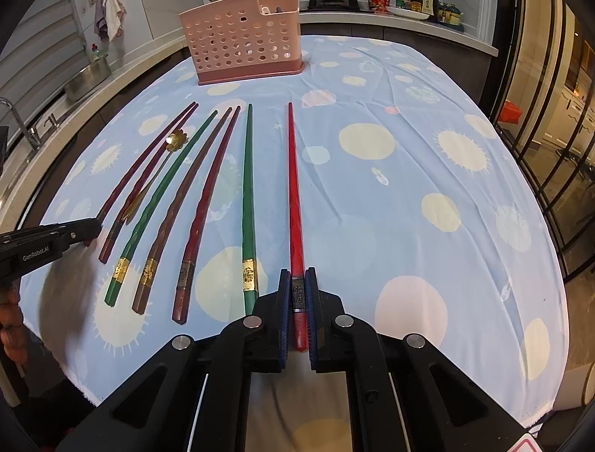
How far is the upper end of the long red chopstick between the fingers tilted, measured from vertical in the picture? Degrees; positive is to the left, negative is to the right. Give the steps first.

Ends: upper (x=290, y=102); lower (x=301, y=351)
Result: 3

